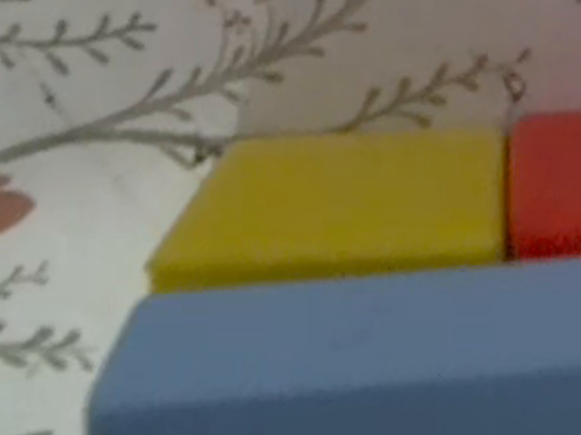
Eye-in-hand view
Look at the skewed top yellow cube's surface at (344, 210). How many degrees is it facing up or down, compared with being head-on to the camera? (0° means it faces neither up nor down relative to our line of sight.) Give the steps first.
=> Normal (right, down, forward): (-0.11, -0.92, -0.38)
Result: 68 degrees up
